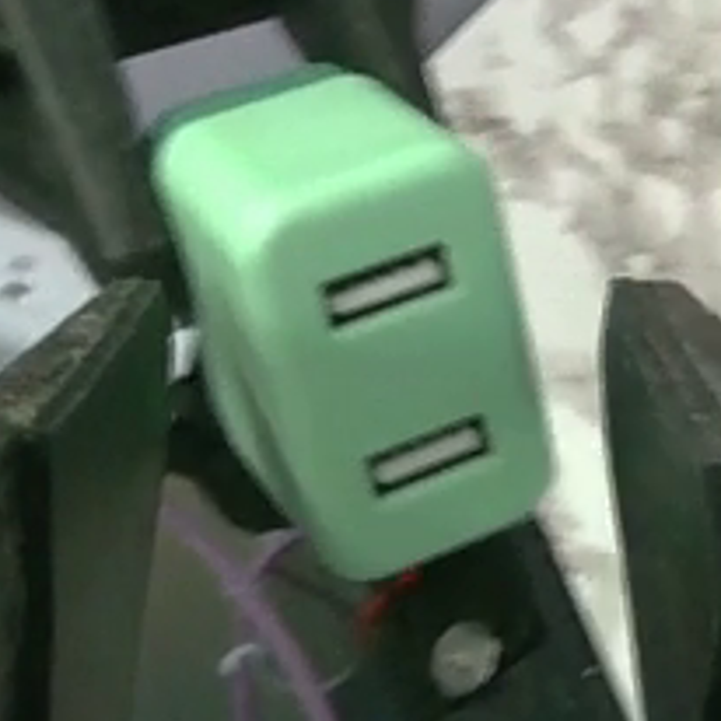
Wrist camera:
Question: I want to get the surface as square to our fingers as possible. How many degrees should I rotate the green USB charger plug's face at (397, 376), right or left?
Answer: turn it 17 deg left

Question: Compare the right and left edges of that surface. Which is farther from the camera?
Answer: right

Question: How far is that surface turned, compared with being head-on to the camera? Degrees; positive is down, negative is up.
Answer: 27

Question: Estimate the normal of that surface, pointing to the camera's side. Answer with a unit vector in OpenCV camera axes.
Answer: x=0.20, y=0.44, z=-0.88

